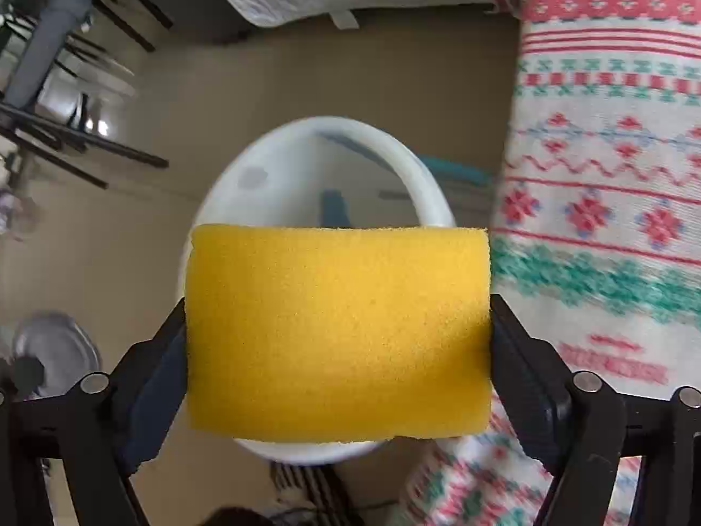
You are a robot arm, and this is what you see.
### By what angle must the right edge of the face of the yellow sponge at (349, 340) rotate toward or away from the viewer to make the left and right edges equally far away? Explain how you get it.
Normal (right, down, forward): x=0.06, y=-0.08, z=-0.99
Result: Turn it toward the viewer by 3°.

